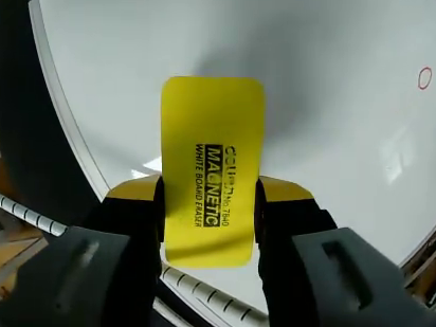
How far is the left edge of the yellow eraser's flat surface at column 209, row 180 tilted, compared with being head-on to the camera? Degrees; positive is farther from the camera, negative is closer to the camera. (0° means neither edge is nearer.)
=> -2
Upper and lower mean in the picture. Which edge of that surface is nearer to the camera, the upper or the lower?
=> Upper
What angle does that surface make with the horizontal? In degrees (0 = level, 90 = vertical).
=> 4°
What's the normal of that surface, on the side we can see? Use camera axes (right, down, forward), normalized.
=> x=0.07, y=0.24, z=-0.97
